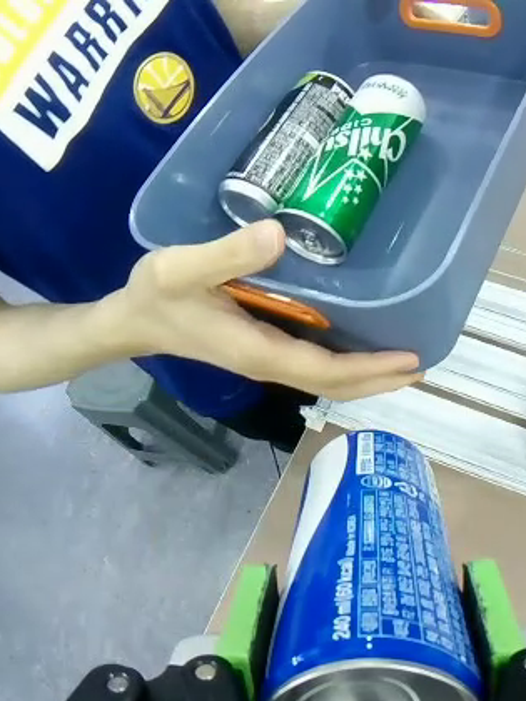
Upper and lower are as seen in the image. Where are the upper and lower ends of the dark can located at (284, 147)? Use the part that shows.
(335, 75) and (235, 221)
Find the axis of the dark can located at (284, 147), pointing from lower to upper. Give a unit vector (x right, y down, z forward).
x=0.47, y=-0.86, z=0.20
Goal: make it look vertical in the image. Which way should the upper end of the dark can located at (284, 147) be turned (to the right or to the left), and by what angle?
turn it 34 deg to the left
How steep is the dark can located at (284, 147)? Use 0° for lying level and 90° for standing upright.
1 deg
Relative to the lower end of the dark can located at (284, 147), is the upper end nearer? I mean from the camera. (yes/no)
no
